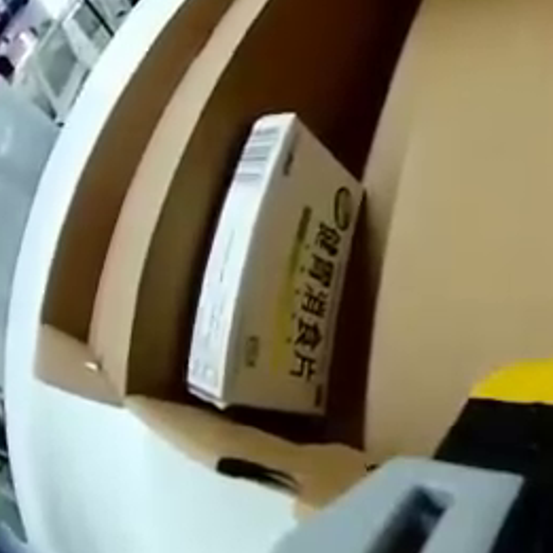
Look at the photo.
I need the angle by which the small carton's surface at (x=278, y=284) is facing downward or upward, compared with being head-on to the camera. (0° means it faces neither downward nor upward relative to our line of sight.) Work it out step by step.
Normal (right, down, forward): [0.71, 0.07, -0.70]
Result: 6° downward
